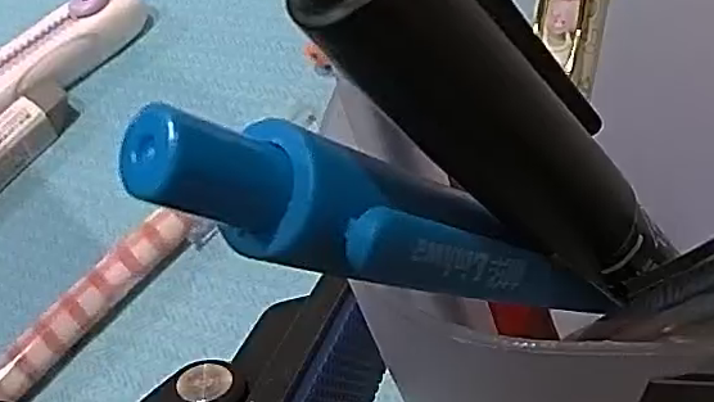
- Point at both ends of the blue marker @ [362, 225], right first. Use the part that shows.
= [610, 295] and [122, 136]
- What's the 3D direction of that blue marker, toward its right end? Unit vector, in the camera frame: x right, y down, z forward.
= [0.77, 0.26, 0.58]
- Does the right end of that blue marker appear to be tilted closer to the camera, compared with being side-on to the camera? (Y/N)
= N
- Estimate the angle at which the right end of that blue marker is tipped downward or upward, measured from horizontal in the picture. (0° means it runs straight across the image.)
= 18 degrees down
